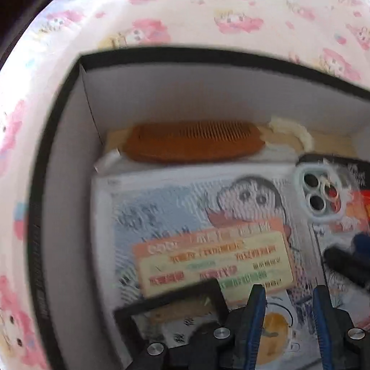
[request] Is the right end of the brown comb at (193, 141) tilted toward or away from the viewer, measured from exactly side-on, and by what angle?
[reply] 7° away from the viewer
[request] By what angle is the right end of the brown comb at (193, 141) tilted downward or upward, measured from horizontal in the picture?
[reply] 2° upward
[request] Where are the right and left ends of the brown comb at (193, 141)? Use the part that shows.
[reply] (264, 142) and (122, 147)
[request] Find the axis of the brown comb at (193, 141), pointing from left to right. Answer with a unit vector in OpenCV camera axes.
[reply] [1.00, -0.06, 0.08]
